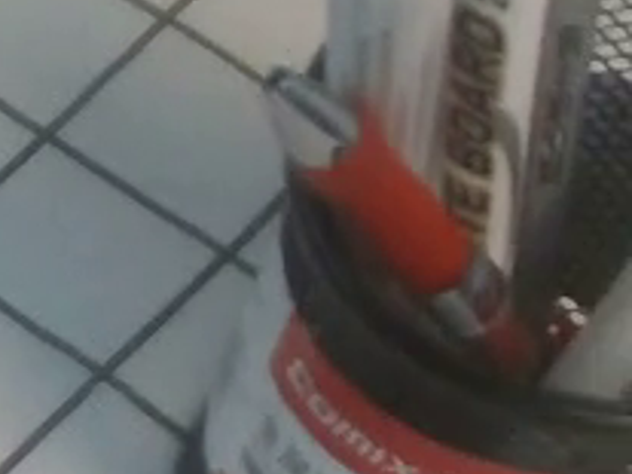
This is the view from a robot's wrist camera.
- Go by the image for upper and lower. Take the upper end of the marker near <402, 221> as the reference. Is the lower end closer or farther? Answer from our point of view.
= farther
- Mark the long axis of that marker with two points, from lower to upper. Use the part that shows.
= <536, 371> and <270, 74>
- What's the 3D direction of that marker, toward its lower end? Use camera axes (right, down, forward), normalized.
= x=0.62, y=0.69, z=0.38
